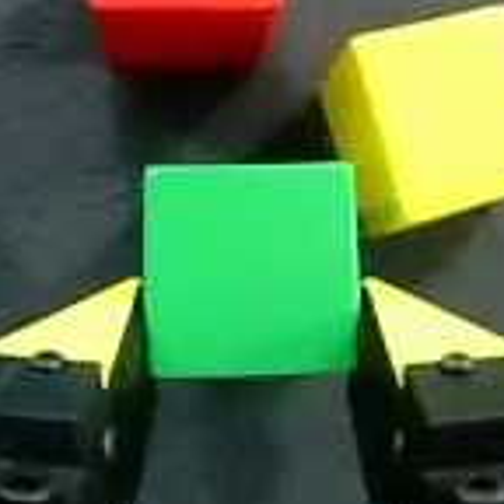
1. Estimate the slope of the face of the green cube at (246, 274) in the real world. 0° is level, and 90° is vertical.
4°
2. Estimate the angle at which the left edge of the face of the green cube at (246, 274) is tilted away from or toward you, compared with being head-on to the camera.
1° toward me
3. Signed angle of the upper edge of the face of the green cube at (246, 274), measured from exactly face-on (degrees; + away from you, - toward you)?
1
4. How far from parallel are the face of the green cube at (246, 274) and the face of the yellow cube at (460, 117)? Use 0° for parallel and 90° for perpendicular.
4°
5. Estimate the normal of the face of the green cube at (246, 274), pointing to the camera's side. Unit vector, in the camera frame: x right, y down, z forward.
(0.02, -0.04, -1.00)
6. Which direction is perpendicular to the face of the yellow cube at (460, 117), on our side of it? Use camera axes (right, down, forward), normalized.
(0.09, -0.05, -0.99)
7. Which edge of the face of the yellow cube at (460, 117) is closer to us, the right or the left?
the left edge
